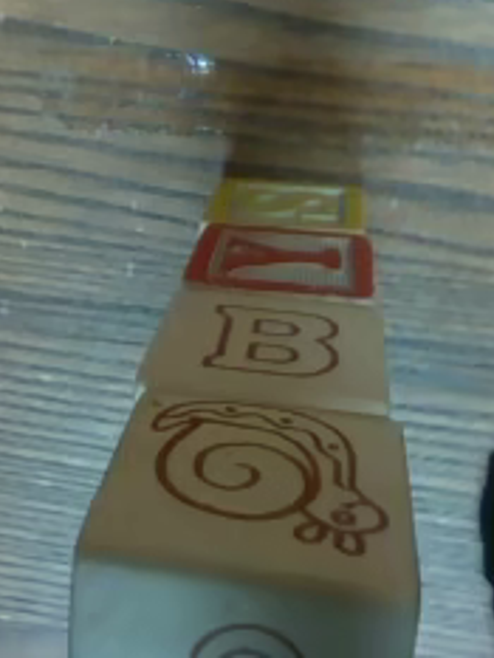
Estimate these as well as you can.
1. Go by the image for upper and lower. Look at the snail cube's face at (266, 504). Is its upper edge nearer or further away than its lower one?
further away
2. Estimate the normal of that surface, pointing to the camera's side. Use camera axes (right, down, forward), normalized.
x=0.05, y=-0.90, z=-0.43
